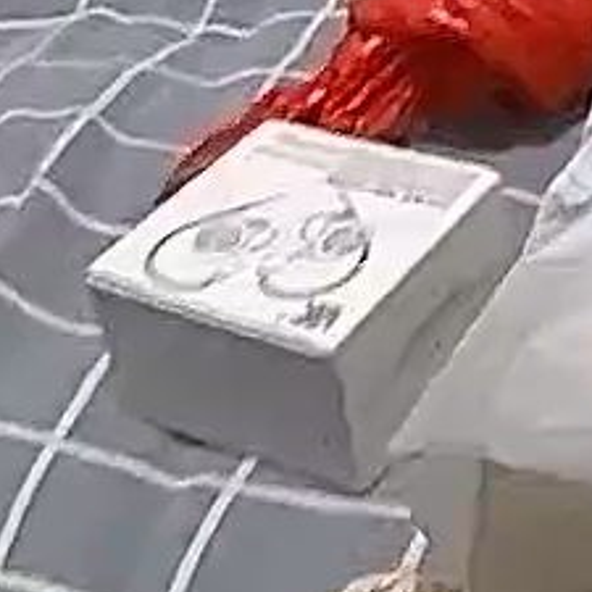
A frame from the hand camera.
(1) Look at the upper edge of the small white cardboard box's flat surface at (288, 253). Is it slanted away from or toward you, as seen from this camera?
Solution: away
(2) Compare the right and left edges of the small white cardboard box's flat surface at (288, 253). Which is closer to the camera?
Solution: right
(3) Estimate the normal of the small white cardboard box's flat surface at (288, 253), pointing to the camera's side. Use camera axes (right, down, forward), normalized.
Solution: x=-0.19, y=-0.80, z=-0.57
